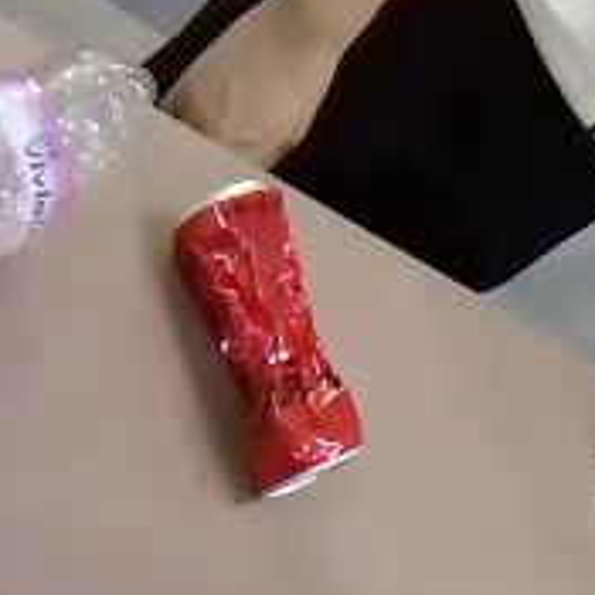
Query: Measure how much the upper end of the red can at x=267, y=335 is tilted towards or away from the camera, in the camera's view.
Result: 14 degrees away
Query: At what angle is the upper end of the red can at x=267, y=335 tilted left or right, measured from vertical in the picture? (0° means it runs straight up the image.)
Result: 20 degrees left
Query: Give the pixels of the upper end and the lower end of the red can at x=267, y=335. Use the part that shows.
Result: x=219, y=192 and x=322, y=475
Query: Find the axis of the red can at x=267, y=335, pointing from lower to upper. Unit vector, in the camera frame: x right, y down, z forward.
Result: [-0.37, -0.89, 0.26]
